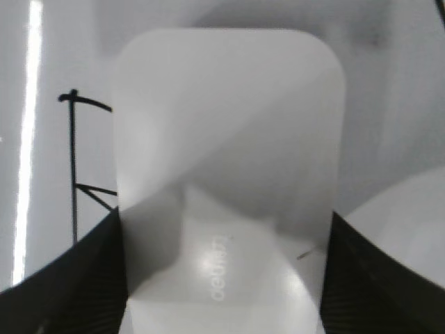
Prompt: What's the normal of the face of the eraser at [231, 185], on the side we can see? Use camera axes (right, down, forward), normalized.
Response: [-0.09, 0.27, -0.96]

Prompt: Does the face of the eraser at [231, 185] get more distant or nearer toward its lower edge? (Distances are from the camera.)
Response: More distant.

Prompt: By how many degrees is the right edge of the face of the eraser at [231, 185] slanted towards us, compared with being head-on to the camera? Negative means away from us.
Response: 4

